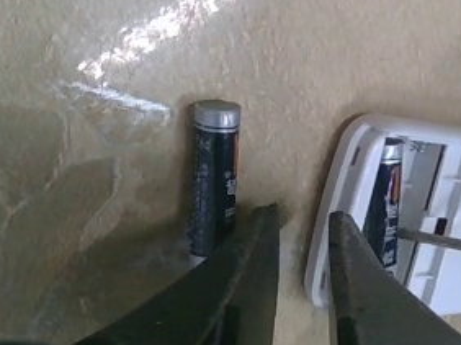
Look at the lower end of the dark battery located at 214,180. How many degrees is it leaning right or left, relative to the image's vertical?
left by 4°

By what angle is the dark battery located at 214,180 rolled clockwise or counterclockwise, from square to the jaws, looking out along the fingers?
clockwise by 7°

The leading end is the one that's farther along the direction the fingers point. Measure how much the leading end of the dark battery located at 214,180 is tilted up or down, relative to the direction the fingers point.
up by 57°

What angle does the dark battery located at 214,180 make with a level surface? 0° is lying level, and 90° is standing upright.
2°

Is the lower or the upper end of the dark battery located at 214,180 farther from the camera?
the lower end

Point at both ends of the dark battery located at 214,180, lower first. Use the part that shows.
209,261 and 220,101

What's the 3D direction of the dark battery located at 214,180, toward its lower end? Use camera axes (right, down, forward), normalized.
[-0.06, 0.93, 0.36]

